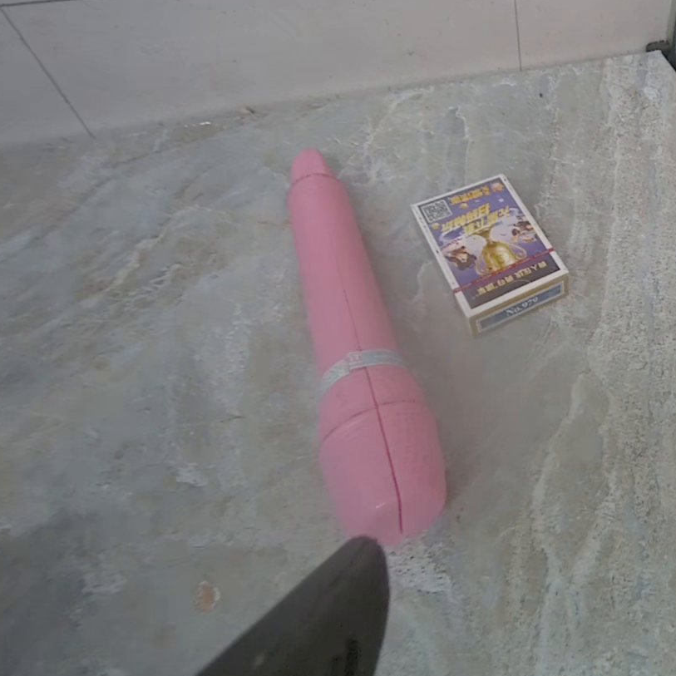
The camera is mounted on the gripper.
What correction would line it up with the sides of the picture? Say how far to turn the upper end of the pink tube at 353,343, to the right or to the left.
turn it to the right by 14°
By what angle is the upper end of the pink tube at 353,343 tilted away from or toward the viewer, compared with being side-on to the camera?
away from the viewer by 47°
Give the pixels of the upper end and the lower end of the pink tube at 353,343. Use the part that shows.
306,150 and 402,541
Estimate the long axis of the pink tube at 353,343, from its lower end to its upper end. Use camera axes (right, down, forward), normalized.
x=-0.17, y=-0.70, z=0.69
